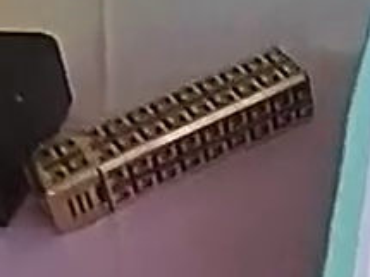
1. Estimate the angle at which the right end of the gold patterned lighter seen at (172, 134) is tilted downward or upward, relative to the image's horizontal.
up by 23°
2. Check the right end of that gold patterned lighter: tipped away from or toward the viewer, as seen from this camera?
away
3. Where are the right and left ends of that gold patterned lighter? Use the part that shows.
(307, 78) and (38, 194)
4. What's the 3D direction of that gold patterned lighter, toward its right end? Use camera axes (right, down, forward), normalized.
[0.89, -0.38, 0.23]
